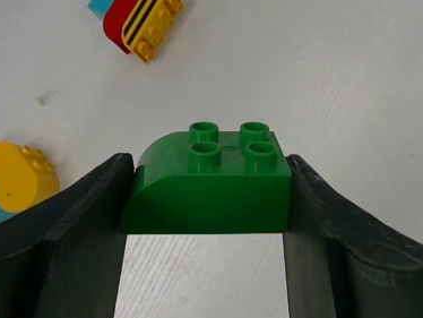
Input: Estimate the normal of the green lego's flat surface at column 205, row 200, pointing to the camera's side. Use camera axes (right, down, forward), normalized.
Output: (0.03, 0.47, -0.88)
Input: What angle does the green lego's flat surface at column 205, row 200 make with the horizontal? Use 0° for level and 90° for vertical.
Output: 39 degrees.
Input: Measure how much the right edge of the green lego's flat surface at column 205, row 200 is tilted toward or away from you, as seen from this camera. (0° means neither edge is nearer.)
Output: 1 degree away.
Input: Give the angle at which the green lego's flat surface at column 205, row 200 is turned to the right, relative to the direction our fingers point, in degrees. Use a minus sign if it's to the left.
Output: 3
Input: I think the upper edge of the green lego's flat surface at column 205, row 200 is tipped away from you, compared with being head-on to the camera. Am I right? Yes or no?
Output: No.
